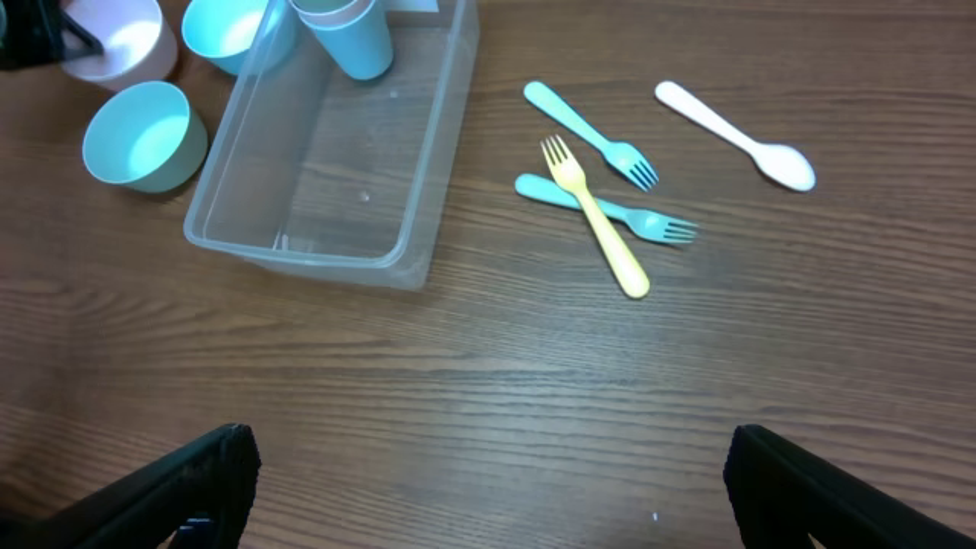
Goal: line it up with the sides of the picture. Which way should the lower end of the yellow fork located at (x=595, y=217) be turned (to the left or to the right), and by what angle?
turn it 31 degrees to the left
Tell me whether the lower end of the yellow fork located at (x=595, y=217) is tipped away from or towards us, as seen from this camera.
towards us
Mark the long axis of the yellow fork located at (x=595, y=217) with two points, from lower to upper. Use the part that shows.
(x=643, y=297) and (x=547, y=138)
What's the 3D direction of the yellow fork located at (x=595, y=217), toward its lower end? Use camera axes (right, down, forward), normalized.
[0.41, 0.85, -0.33]
